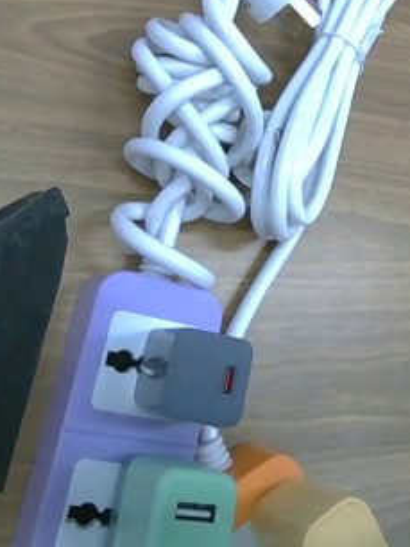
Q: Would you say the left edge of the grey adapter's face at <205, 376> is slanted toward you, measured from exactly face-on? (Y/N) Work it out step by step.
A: Normal (right, down, forward): (0.27, -0.04, -0.96)
Result: Y
